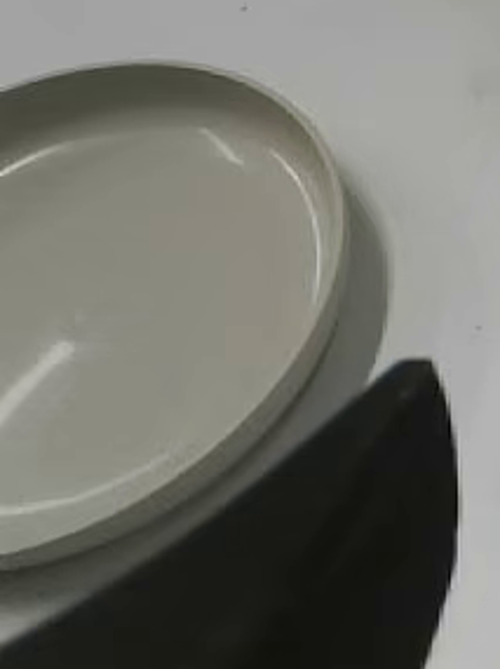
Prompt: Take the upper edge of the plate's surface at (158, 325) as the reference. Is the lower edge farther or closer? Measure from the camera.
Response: Closer.

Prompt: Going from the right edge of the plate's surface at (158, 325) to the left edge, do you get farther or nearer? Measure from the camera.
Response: Farther.

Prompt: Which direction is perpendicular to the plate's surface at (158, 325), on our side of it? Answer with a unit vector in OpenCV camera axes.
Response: x=-0.38, y=-0.53, z=-0.76

